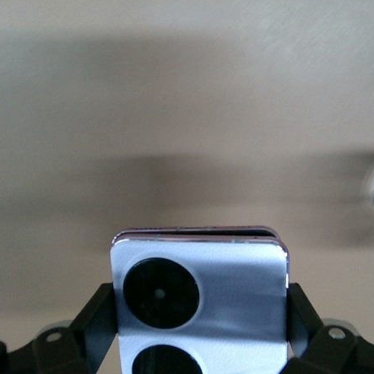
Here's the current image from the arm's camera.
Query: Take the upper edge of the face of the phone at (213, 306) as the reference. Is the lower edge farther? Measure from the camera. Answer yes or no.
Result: Yes.
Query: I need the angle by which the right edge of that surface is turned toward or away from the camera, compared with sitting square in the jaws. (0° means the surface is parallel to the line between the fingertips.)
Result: Toward the camera by 4 deg.
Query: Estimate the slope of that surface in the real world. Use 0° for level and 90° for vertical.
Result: 12 deg.
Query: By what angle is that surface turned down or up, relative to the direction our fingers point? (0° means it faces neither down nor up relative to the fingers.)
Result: Down by 3 deg.
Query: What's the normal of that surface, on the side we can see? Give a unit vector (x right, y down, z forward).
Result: x=-0.16, y=0.22, z=-0.96
